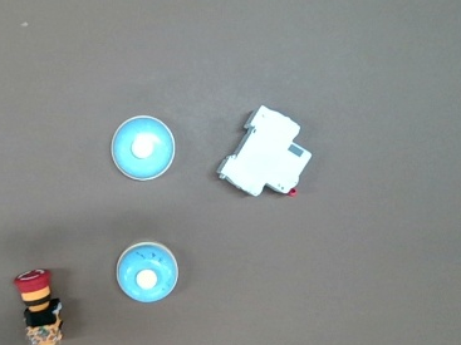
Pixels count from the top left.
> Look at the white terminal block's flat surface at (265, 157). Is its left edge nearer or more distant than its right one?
Nearer
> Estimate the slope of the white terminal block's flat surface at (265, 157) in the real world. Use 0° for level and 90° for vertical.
1°
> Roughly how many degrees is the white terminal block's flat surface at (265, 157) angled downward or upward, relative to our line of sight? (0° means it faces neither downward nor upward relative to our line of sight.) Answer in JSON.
{"direction": "none", "degrees": 0}
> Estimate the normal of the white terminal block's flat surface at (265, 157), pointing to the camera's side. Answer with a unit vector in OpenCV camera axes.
x=0.15, y=0.02, z=-0.99
